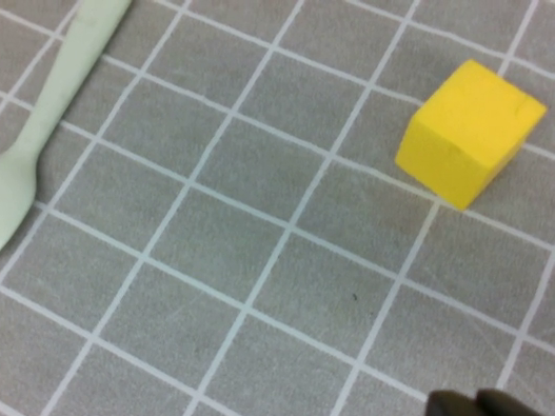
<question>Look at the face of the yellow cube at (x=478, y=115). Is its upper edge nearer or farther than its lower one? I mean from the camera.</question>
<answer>farther</answer>
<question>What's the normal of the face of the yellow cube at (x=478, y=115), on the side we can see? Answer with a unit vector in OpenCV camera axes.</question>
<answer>(0.02, -0.42, -0.91)</answer>
